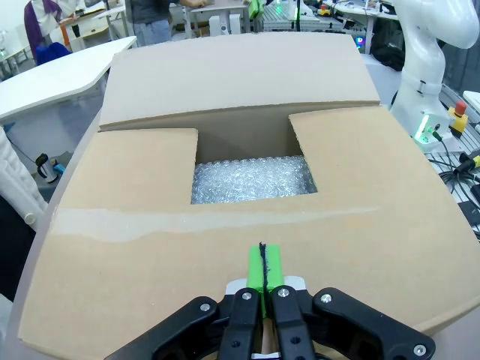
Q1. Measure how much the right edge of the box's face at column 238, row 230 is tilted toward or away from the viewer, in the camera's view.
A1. toward by 4°

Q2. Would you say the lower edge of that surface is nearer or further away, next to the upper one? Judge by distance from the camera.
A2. nearer

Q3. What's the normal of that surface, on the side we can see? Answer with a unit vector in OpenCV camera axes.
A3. (-0.05, -0.72, -0.69)

